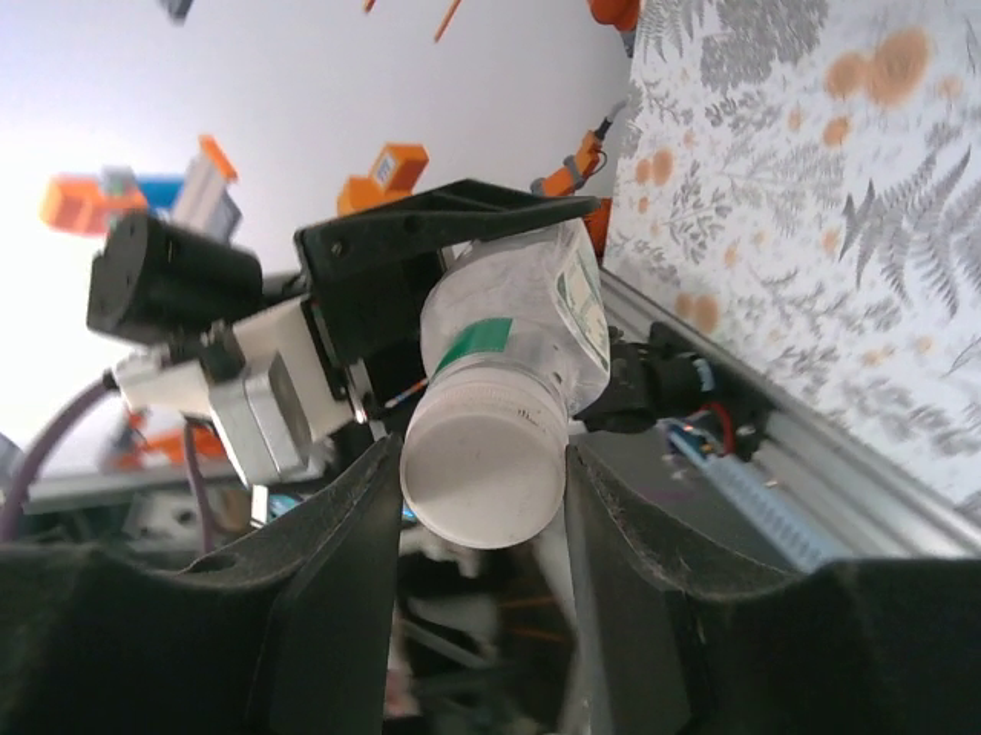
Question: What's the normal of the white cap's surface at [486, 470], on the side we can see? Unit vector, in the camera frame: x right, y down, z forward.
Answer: [-0.05, 0.37, -0.93]

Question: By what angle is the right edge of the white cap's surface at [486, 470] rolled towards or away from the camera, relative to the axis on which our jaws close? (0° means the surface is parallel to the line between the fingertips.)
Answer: 2° towards the camera

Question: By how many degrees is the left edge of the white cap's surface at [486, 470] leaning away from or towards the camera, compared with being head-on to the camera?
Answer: 4° away from the camera

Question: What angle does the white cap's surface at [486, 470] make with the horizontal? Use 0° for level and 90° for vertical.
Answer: 70°

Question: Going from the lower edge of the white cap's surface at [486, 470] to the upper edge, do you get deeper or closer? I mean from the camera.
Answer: closer

